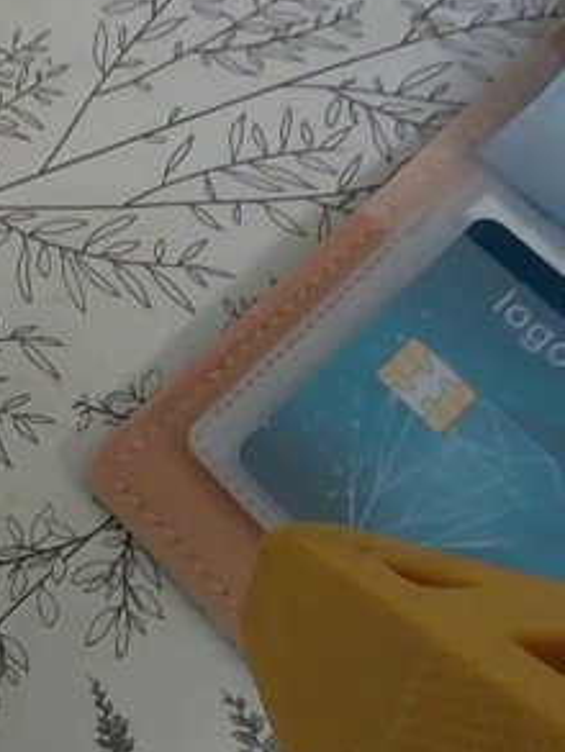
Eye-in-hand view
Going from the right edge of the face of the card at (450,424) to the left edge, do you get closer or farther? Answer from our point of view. closer
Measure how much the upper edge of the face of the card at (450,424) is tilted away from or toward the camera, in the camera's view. away by 8°
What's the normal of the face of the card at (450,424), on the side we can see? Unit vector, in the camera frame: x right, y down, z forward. x=0.40, y=-0.15, z=-0.91
